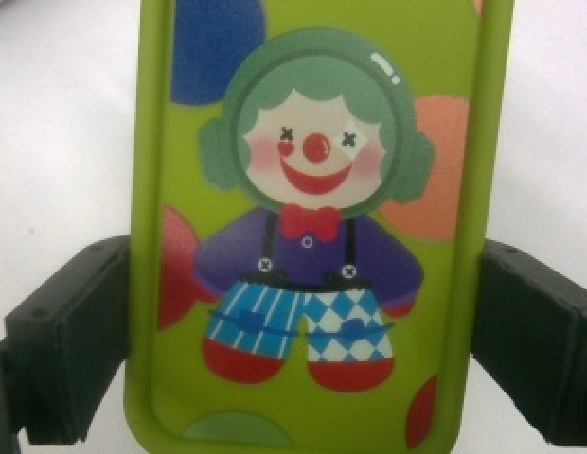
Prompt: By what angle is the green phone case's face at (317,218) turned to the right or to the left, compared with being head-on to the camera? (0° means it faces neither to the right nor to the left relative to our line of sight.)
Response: 5° to the right

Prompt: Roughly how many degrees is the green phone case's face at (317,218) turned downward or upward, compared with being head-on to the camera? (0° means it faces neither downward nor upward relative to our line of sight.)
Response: 4° downward

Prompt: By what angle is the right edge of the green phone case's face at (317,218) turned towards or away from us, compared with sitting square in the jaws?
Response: 3° towards us

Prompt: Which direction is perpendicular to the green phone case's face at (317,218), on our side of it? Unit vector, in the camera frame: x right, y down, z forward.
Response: (0.04, 0.09, -1.00)

